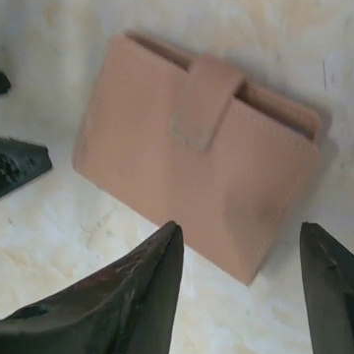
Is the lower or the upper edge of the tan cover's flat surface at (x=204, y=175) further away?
the lower edge
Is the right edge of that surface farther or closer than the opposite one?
closer
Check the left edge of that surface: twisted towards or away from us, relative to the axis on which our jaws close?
away from us
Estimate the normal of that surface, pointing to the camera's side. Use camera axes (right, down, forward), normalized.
(-0.57, 0.16, -0.81)
